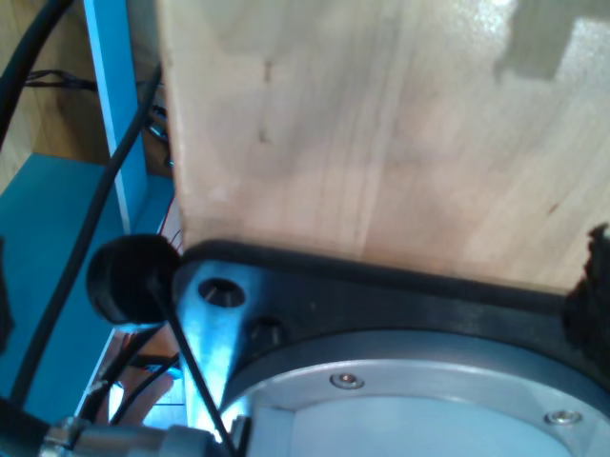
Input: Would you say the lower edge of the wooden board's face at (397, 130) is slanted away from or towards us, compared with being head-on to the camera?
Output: Away from us
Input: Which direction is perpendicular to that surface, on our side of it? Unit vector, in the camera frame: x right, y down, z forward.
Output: x=-0.13, y=0.70, z=-0.70
